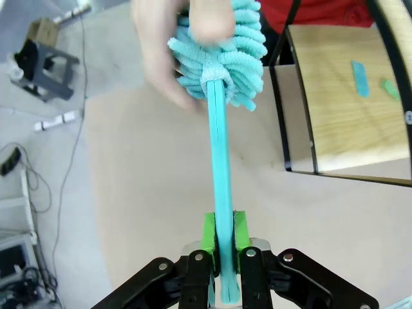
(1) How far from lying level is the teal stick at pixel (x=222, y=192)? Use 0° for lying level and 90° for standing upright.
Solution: 3 degrees
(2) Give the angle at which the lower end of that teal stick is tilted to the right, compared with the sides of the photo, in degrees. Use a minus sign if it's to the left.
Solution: 4
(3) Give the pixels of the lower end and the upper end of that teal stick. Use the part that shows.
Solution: (x=229, y=303) and (x=214, y=80)
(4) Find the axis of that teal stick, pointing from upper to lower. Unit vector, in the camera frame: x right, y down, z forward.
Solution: [0.07, 0.99, -0.10]
